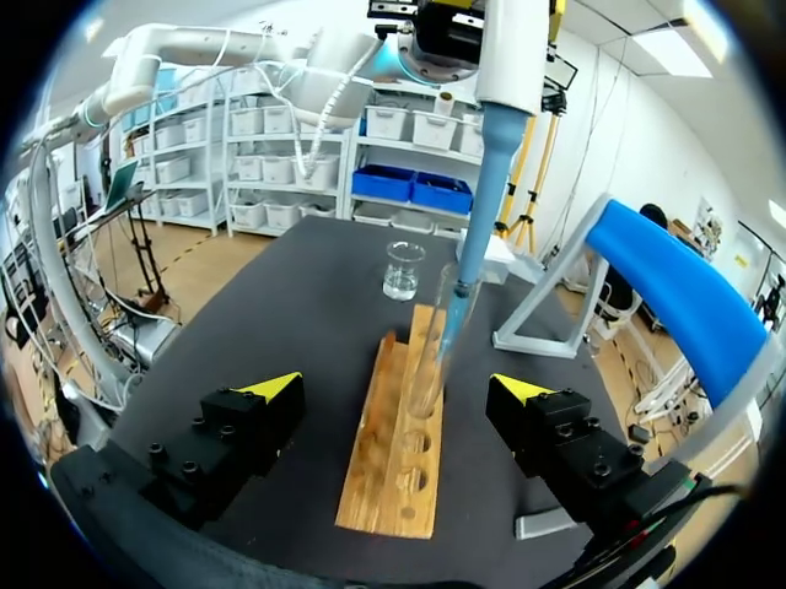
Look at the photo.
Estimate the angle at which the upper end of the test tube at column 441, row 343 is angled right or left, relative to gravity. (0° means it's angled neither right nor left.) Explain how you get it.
Ends: upper column 463, row 266; lower column 416, row 417
Axis, lower to upper (right, down, forward): [0.11, -0.83, -0.54]
Up: [0.13, -0.80, -0.59]
Result: left by 2 degrees
